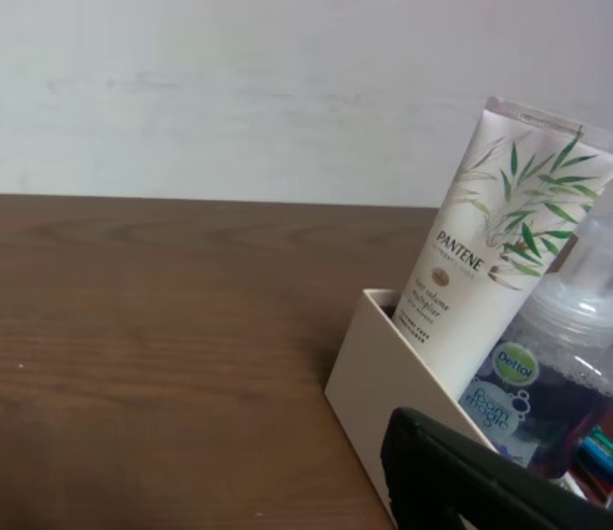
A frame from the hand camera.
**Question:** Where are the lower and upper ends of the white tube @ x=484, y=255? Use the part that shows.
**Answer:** x=417, y=380 and x=563, y=110

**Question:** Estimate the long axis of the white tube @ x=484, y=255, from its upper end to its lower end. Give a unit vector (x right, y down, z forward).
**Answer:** x=-0.30, y=0.89, z=0.35

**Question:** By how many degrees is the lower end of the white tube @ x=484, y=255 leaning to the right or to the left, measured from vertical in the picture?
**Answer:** 28° to the left

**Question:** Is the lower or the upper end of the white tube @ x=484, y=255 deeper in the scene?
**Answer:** the lower end

